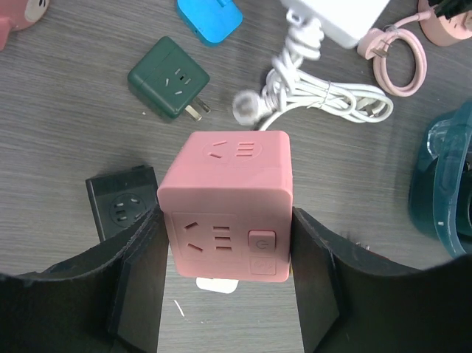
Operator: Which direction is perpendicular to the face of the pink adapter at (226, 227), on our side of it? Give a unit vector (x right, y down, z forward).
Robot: (-0.14, 0.47, -0.87)
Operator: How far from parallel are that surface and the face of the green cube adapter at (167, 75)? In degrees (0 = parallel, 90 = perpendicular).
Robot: 36°.
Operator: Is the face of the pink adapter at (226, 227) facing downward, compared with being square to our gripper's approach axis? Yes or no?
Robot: No.
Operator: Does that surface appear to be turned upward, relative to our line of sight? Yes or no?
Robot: No.
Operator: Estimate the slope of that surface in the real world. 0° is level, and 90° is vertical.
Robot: 36°.
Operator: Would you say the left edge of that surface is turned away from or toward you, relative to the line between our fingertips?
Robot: Away.
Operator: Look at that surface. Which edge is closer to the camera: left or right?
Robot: Right.
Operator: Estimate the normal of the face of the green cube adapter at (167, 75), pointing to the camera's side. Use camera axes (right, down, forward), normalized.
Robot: (0.33, 0.07, -0.94)
